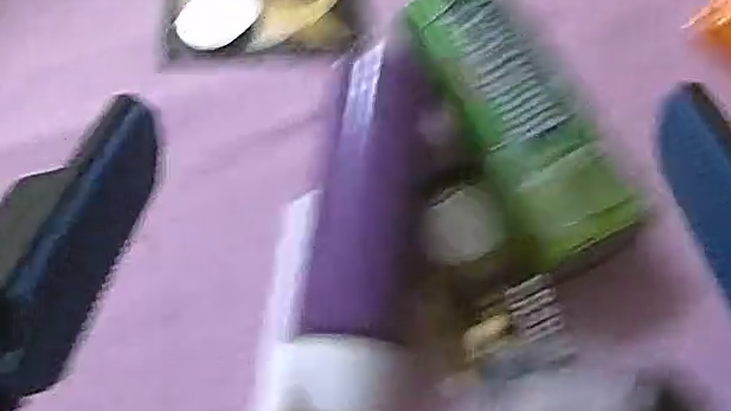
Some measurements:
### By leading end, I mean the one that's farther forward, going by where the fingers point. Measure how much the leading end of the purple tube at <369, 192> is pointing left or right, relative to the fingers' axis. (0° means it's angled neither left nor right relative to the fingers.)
right by 8°

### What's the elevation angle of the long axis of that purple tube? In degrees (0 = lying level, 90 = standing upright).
3°

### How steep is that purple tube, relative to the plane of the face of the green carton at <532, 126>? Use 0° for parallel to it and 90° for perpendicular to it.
2°

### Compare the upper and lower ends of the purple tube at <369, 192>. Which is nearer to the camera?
lower

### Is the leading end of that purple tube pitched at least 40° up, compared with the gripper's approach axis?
no

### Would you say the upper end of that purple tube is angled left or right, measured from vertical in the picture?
right

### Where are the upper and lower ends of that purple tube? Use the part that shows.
<396, 39> and <342, 344>

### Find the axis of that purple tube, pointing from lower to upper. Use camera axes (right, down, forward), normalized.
(0.16, -0.88, 0.46)

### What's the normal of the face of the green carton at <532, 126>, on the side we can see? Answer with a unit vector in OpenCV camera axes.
(-0.07, -0.44, -0.89)

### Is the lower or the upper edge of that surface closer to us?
lower

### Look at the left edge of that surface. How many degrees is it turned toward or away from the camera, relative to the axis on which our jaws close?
away by 2°

